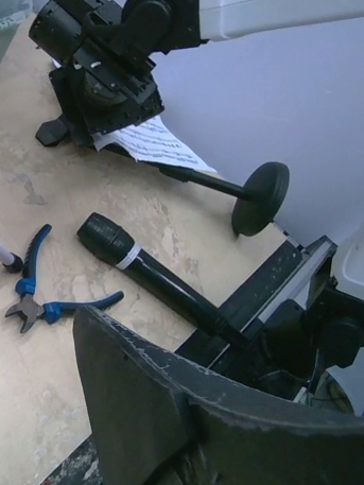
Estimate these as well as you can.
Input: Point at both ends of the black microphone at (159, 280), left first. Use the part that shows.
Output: (84, 221) and (244, 348)
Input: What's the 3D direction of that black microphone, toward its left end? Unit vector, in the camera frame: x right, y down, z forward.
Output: x=-0.73, y=-0.62, z=-0.27
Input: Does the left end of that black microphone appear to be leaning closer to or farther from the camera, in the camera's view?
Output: Closer to the camera
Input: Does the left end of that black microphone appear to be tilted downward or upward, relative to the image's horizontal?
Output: Upward
